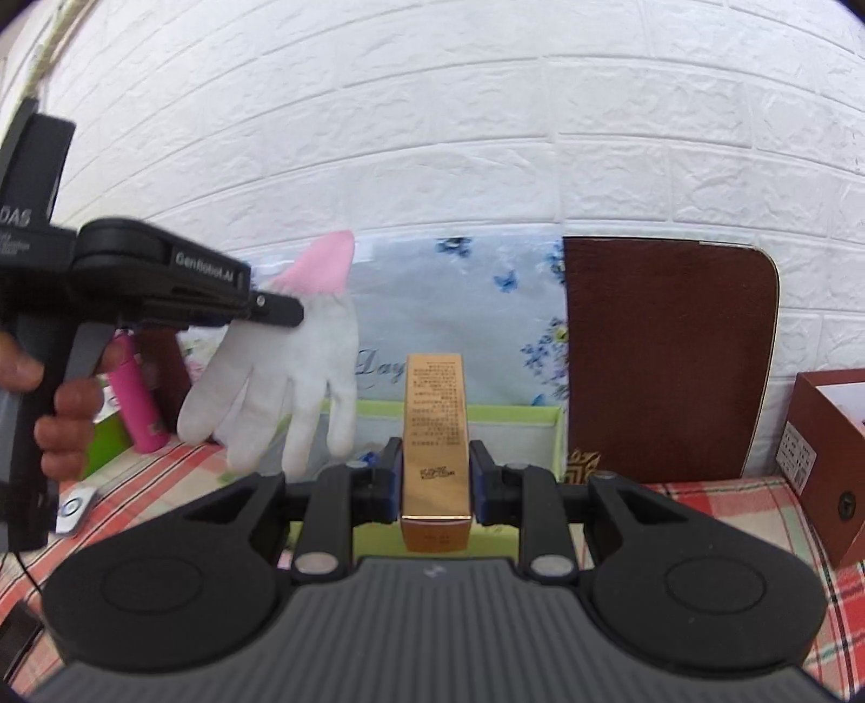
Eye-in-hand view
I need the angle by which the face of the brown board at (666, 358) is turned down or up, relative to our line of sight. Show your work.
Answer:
Normal (right, down, forward): [-0.28, 0.33, -0.90]
Result: down by 21°
